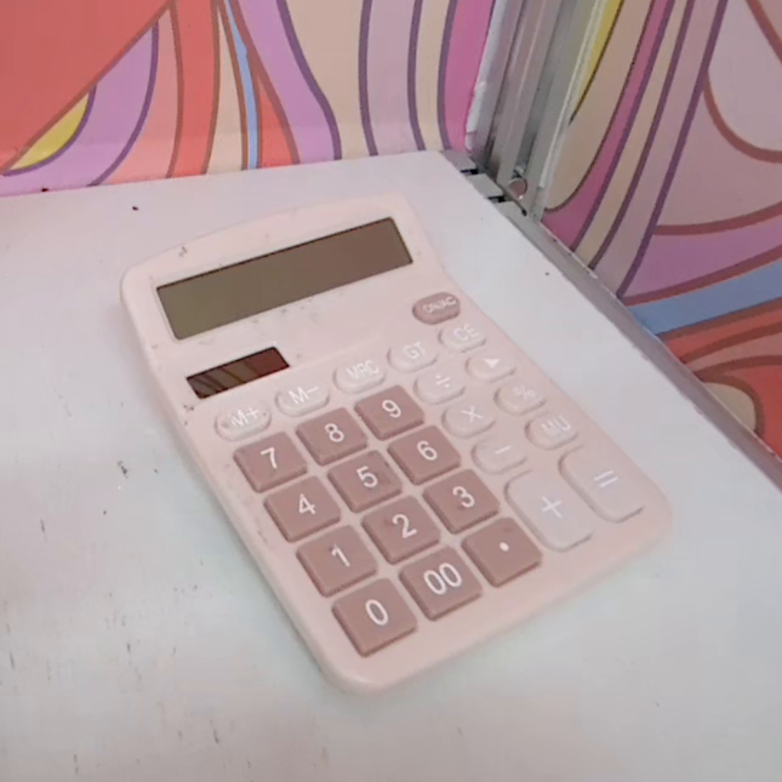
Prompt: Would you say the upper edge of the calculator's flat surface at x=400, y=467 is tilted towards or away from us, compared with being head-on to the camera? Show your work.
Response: Normal (right, down, forward): [0.24, -0.68, -0.70]
Result: Away from us

